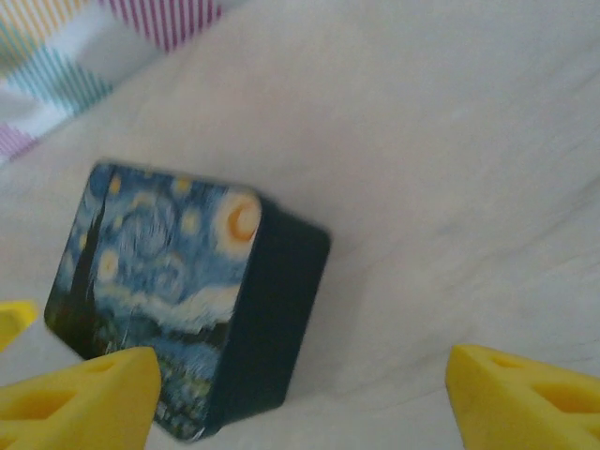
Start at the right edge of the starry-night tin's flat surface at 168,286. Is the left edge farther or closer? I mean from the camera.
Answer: farther
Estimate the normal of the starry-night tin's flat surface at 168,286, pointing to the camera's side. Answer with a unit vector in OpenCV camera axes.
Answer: [-0.51, -0.21, -0.83]
